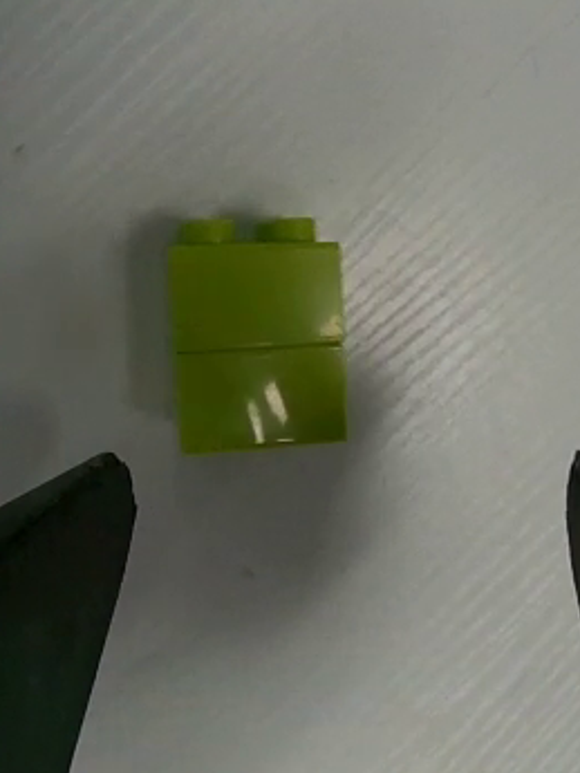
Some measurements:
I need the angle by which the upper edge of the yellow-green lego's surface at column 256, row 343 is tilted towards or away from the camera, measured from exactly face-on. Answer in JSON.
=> {"direction": "towards", "degrees": 7}
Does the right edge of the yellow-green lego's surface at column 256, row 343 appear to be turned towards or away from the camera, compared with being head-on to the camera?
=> Away
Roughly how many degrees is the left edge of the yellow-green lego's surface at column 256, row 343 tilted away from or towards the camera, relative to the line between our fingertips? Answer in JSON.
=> {"direction": "towards", "degrees": 16}
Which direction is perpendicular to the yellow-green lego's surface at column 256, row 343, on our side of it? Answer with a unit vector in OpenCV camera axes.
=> (0.18, 0.17, -0.97)
